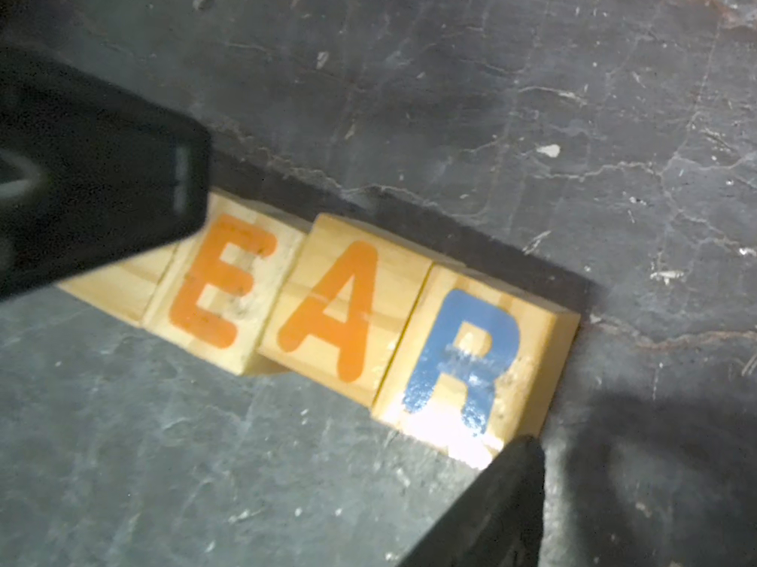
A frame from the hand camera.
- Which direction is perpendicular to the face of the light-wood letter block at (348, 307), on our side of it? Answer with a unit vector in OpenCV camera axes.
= x=-0.63, y=-0.10, z=-0.77
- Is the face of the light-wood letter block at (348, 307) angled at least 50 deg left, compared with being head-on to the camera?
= No
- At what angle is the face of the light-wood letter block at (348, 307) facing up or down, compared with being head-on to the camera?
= Up by 5 deg
